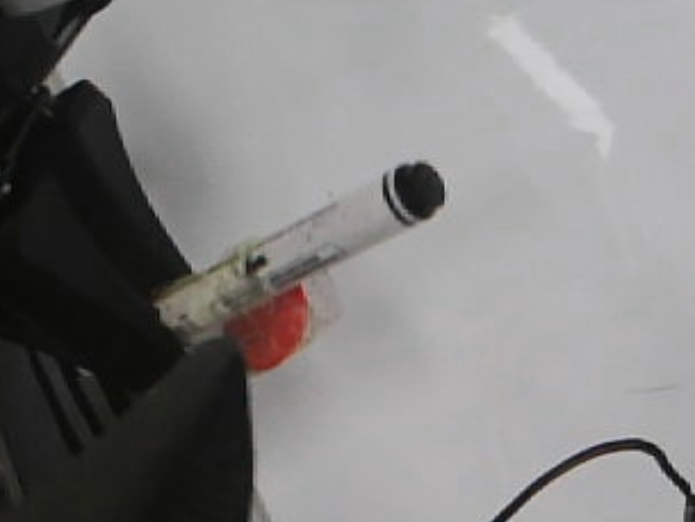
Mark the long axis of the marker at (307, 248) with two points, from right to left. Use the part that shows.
(441, 179) and (164, 323)

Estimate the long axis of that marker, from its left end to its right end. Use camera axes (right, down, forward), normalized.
x=0.73, y=-0.36, z=-0.59

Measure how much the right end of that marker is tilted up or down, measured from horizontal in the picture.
28 deg up

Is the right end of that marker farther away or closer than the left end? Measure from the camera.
closer

